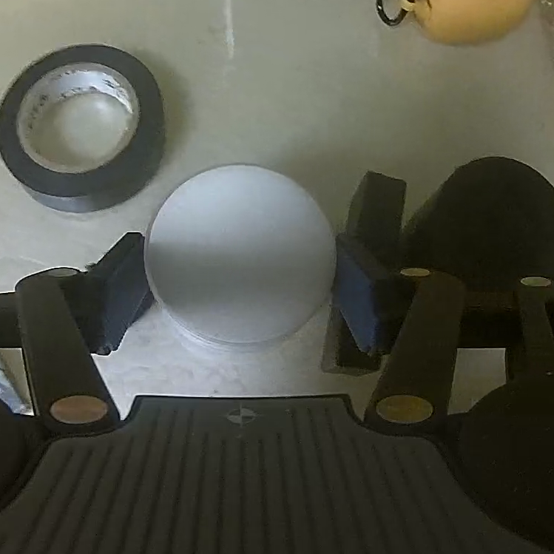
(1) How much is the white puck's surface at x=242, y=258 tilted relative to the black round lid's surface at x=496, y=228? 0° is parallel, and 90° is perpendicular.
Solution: 1°
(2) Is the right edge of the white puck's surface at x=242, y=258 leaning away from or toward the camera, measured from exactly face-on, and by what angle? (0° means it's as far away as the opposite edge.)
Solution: 2° away
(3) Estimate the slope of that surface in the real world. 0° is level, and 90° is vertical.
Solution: 1°
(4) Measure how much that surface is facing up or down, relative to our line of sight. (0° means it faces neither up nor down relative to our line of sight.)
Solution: 16° up
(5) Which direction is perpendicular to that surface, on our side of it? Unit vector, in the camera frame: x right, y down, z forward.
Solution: (0.09, -0.24, -0.97)
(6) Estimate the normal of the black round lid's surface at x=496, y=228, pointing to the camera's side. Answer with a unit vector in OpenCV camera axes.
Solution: (0.11, -0.22, -0.97)
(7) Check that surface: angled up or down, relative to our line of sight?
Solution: Up
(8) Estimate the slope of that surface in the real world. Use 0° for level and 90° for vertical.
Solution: 1°
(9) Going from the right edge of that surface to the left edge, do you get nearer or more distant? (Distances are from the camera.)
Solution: Nearer
